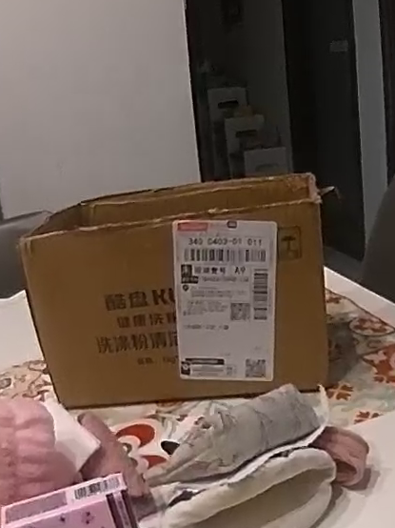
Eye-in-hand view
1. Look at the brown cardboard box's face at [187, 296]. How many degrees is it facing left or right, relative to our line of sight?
10 deg left
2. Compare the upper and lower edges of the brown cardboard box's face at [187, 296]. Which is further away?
lower
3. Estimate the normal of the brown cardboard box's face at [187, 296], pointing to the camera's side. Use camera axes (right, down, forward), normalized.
x=-0.16, y=0.31, z=-0.94
